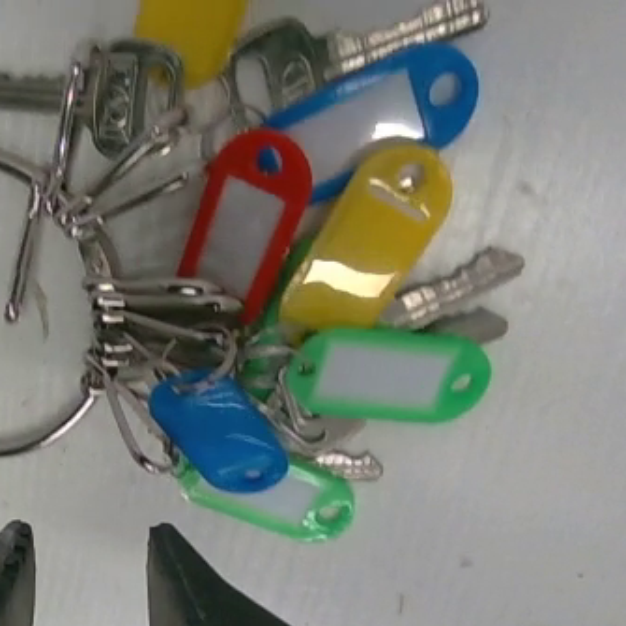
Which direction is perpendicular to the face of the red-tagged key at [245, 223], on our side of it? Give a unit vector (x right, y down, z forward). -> x=-0.26, y=0.38, z=-0.89
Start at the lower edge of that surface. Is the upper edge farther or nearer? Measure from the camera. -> nearer
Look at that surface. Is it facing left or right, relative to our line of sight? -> left
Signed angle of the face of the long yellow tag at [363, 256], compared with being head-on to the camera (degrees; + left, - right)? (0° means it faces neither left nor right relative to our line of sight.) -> -10
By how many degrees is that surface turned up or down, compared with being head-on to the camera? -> down by 5 deg
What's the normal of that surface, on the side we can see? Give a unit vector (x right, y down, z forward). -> x=0.11, y=0.15, z=-0.98
